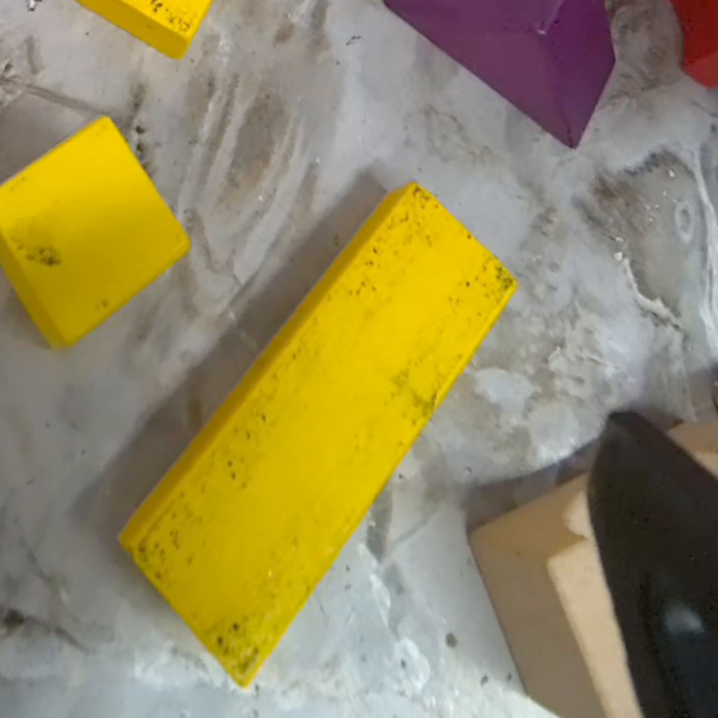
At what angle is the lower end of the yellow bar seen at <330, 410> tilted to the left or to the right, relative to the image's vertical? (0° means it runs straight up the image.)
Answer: Left by 36°.
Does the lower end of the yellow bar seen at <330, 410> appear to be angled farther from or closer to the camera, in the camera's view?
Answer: Closer.
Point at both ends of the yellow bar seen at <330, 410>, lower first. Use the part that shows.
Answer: <181, 618> and <464, 222>
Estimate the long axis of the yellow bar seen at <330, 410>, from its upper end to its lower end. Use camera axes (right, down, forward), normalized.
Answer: x=-0.61, y=0.74, z=-0.28
